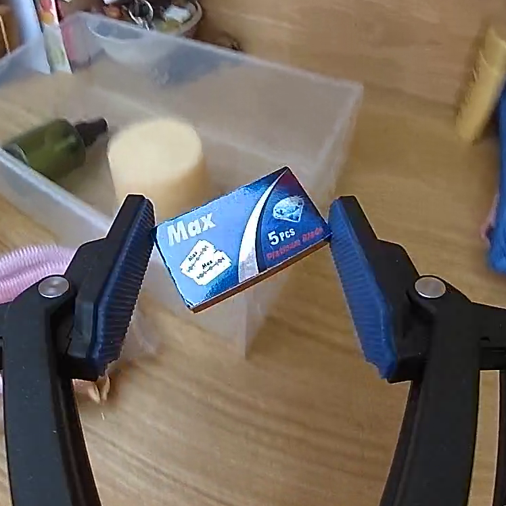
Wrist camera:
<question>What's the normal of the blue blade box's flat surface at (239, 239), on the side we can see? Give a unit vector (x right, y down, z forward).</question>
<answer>(0.06, -0.28, -0.96)</answer>
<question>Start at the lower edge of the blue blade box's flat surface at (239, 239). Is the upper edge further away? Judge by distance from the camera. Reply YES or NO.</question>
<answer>YES</answer>
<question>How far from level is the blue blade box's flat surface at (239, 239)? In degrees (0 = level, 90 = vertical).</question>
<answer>15 degrees.</answer>
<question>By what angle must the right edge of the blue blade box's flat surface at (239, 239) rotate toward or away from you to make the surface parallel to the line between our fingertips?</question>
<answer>Turn it toward me by 1 degree.</answer>
